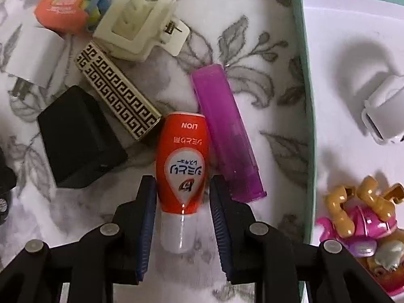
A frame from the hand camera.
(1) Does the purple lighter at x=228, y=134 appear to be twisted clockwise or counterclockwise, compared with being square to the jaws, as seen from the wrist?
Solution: Counterclockwise
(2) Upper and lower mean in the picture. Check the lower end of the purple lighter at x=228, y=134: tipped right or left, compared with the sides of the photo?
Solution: Right
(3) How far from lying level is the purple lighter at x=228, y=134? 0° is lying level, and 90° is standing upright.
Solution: 1°
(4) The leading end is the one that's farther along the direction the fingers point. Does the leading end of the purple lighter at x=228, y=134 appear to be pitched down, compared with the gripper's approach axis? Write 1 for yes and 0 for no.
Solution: 0
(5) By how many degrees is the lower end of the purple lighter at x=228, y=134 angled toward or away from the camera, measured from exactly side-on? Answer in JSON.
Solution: {"direction": "toward", "degrees": 11}
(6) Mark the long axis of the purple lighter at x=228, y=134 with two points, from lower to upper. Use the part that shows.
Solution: x=250, y=201 and x=203, y=67
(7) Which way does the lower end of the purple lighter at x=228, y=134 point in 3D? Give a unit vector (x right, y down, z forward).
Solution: (0.30, 0.94, -0.14)
